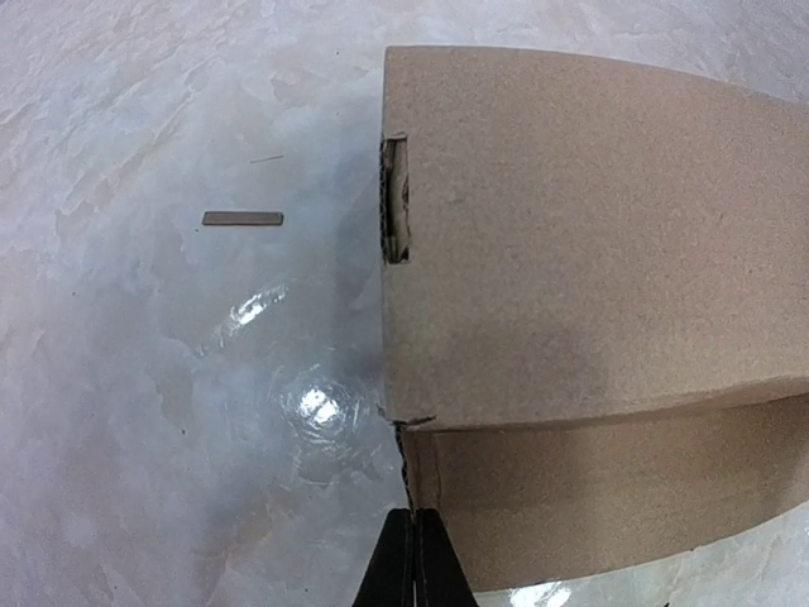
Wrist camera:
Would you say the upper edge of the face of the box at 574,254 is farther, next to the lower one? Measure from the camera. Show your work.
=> Normal (right, down, forward): [-0.02, -0.30, -0.95]
Result: yep
